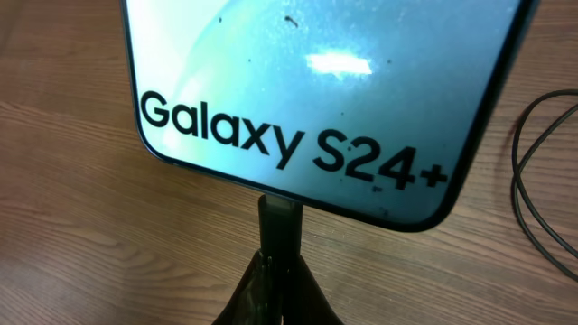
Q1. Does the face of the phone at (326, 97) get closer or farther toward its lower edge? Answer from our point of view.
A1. farther

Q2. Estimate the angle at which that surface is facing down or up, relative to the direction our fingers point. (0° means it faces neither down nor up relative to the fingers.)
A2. 2° up

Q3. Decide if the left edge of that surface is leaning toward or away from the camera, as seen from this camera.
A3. away

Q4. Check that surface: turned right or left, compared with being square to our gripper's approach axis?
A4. left

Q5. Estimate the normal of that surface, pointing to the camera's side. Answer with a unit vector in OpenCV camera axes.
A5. (-0.28, 0.37, -0.88)

